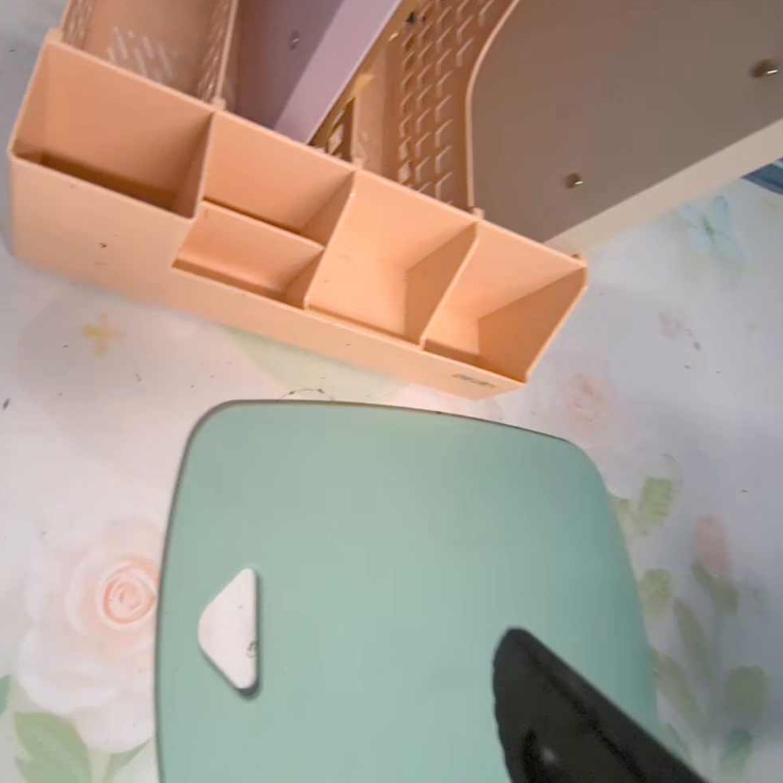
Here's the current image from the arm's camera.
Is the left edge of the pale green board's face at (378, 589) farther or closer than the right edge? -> Closer.
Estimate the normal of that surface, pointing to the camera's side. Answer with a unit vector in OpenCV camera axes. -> x=0.57, y=-0.23, z=-0.79
